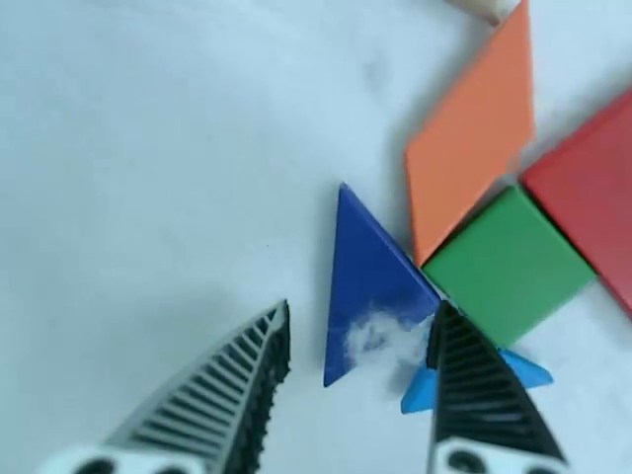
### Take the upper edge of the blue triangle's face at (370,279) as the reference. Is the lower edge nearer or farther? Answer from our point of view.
farther

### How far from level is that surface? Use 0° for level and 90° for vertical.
3°

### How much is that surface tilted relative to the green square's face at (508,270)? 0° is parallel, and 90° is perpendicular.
0°

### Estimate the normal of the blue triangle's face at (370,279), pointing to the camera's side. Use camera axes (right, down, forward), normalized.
(-0.09, 0.29, -0.95)

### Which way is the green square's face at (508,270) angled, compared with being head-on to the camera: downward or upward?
downward

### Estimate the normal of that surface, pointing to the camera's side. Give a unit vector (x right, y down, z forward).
(-0.10, 0.30, -0.95)

